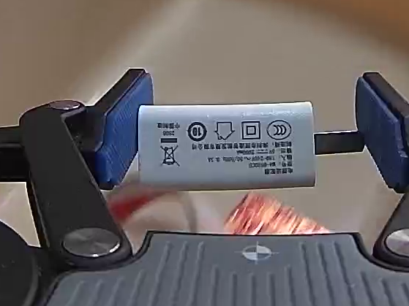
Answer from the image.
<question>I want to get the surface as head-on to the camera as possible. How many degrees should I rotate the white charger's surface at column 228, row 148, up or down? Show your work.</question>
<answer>Normal (right, down, forward): (-0.06, 0.05, -1.00)
Result: turn it 2 degrees up</answer>
